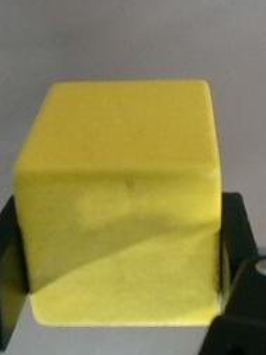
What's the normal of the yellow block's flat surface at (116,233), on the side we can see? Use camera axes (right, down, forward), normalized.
[-0.09, 0.54, -0.84]
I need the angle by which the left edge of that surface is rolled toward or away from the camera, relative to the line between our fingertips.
away by 3°
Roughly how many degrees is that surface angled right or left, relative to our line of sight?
left by 8°
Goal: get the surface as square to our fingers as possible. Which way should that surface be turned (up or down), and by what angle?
turn it up by 10°
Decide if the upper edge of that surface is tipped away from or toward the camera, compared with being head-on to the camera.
toward
